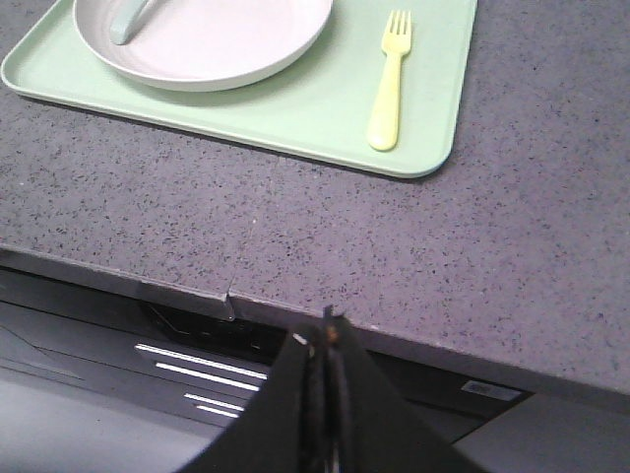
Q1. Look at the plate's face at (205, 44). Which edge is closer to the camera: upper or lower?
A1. Lower

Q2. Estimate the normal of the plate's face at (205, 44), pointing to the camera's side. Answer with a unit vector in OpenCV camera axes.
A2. (0.03, -0.50, -0.86)

